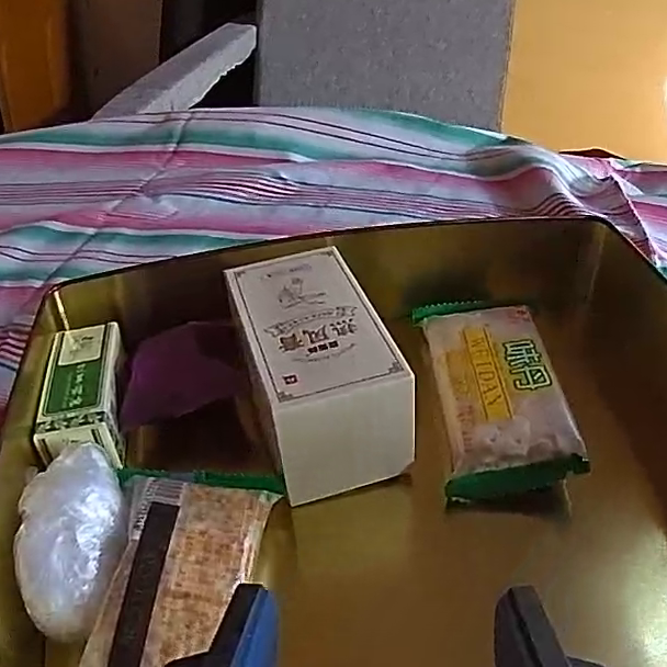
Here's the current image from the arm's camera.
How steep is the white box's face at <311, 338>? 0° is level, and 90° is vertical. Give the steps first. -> Normal (right, down, forward): (-0.08, -0.78, -0.62)
Up: (-0.03, -0.78, -0.62)
Result: 3°.
